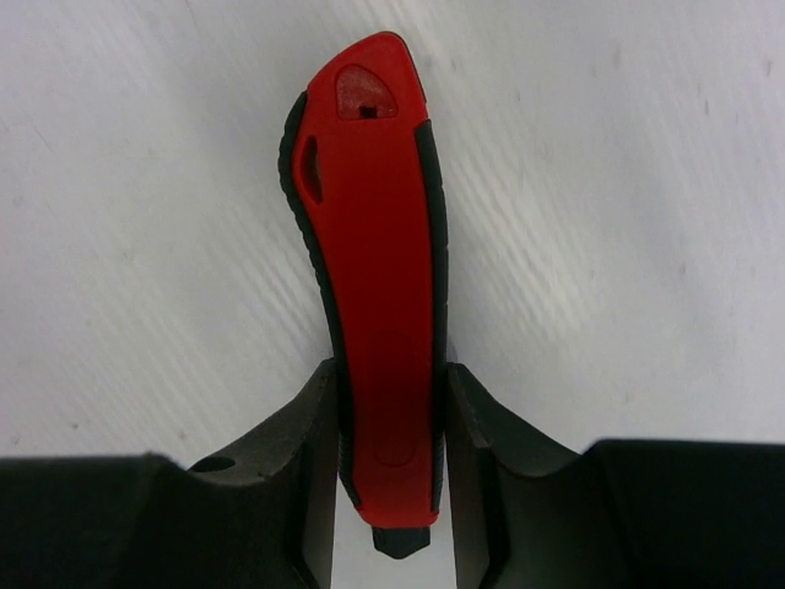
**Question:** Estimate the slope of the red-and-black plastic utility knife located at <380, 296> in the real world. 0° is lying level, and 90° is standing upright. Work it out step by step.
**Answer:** Ends: lower <404, 556>; upper <356, 34>
Axis, upper to lower (right, down, forward): x=0.08, y=0.96, z=0.28
Up: x=-0.01, y=0.28, z=-0.96
Result: 0°.

